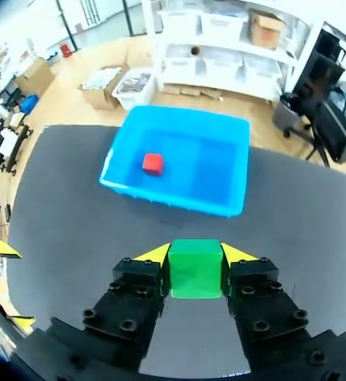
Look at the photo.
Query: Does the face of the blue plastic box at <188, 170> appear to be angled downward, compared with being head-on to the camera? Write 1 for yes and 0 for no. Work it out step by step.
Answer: Normal (right, down, forward): x=-0.16, y=-0.27, z=-0.95
Result: 0
